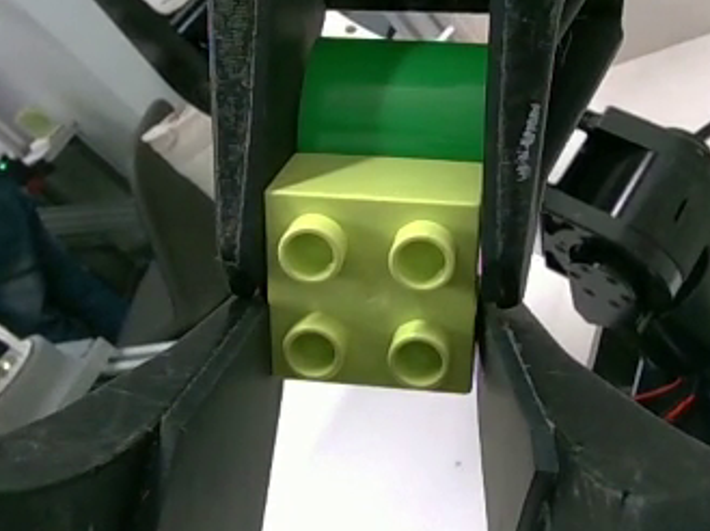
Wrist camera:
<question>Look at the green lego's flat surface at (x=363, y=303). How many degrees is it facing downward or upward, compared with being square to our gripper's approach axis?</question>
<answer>31 deg up</answer>
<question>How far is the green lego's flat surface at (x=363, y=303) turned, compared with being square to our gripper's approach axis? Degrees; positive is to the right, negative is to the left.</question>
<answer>-8</answer>
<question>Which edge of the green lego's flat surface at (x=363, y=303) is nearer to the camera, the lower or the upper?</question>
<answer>upper</answer>
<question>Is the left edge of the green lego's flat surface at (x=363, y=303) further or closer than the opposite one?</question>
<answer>further</answer>
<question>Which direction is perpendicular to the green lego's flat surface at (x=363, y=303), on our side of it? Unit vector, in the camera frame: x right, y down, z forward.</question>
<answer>(-0.18, 0.41, -0.89)</answer>
